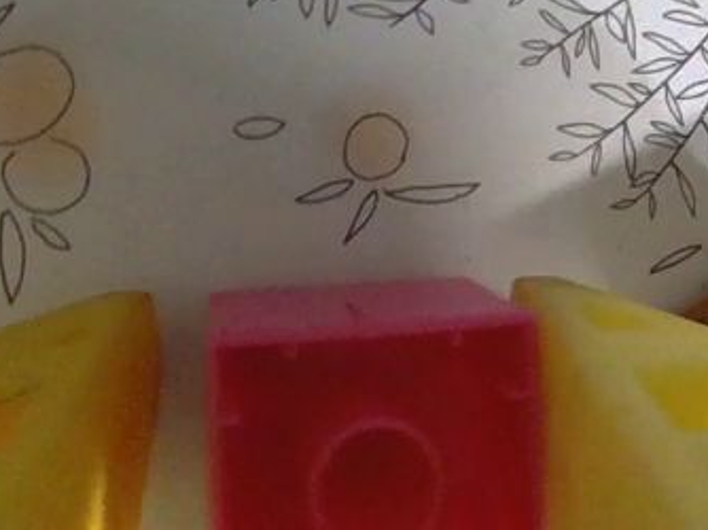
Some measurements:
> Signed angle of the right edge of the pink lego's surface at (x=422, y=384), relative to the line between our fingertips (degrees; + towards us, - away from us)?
-7
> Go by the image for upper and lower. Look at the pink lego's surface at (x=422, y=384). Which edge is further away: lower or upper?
the lower edge
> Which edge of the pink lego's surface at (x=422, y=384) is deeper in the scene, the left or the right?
the right edge
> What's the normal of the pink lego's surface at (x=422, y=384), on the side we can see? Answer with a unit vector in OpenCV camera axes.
[0.15, 0.25, -0.96]
